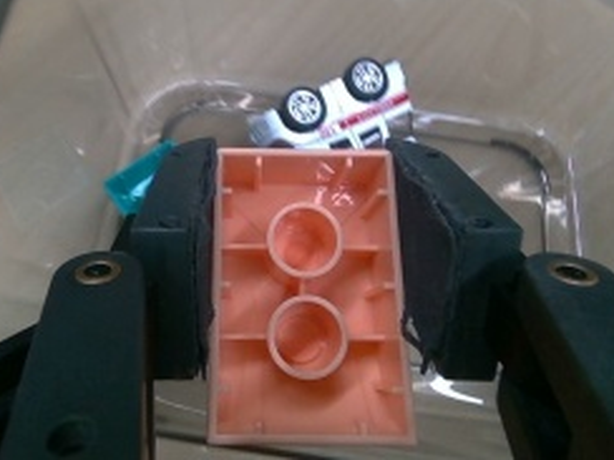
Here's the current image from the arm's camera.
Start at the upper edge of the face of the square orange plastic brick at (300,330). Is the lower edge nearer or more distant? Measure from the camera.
nearer

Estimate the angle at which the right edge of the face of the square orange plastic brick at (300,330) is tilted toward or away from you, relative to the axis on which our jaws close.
away from me by 5°

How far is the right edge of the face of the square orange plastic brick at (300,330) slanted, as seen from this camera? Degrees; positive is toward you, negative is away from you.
-10

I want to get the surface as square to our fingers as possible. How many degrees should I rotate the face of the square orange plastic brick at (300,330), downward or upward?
turn it downward by 43°

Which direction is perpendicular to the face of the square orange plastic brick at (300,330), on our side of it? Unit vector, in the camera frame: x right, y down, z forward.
(0.18, -0.31, -0.93)

